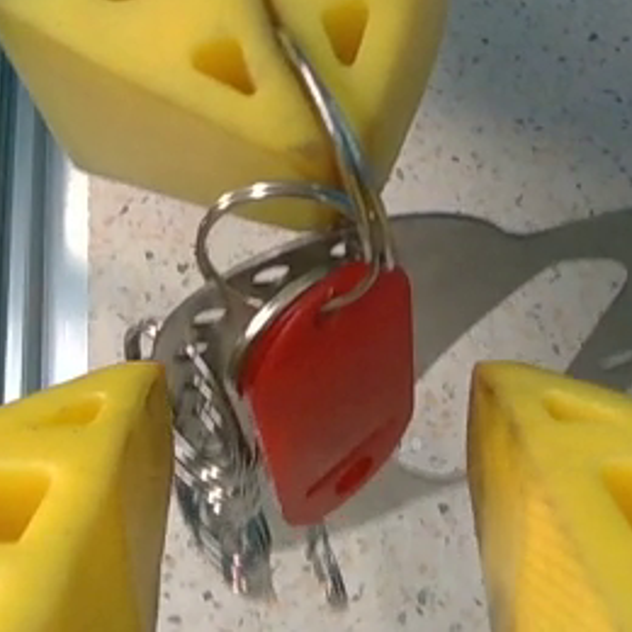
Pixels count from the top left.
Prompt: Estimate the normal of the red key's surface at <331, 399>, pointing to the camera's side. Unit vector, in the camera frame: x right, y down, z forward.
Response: x=0.50, y=0.68, z=-0.54

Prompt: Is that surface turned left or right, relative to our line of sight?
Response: Right

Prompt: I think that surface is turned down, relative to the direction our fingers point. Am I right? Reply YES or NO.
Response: YES

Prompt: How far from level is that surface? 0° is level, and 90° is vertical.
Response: 78°

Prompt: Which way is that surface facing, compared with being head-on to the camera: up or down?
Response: Down

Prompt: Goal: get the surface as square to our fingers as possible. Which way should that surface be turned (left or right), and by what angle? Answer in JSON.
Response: {"turn": "left", "degrees": 30}

